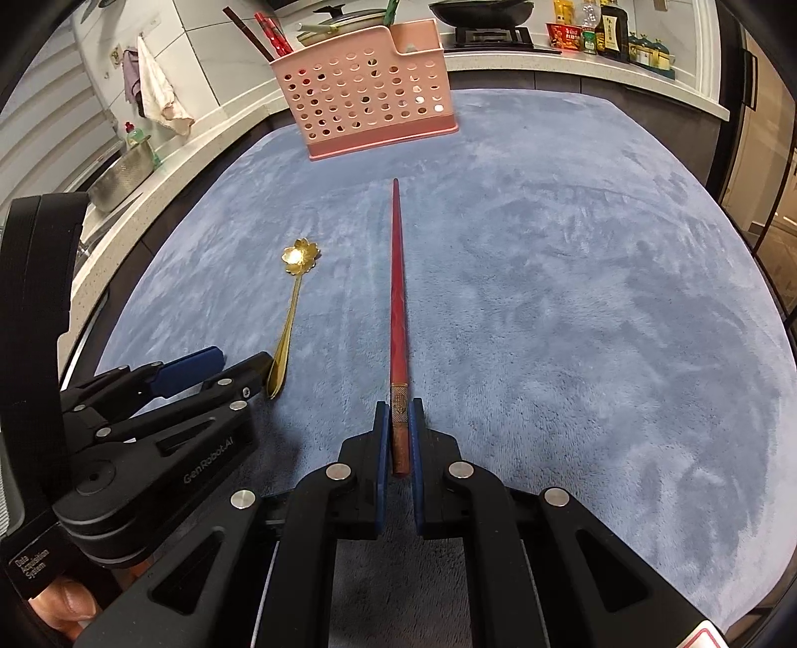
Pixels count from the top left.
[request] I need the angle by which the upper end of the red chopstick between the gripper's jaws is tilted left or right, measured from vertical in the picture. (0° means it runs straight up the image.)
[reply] left by 1 degree
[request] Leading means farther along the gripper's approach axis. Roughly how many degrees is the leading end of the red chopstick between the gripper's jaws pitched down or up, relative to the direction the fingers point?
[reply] up by 37 degrees
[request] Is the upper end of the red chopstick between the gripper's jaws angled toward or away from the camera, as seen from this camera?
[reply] away
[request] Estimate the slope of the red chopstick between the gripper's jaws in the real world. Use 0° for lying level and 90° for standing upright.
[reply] 5 degrees
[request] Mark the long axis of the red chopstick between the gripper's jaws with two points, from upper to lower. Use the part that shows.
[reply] (395,179) and (401,476)
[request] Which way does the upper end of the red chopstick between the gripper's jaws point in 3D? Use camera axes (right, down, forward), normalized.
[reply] [-0.02, -0.77, 0.64]
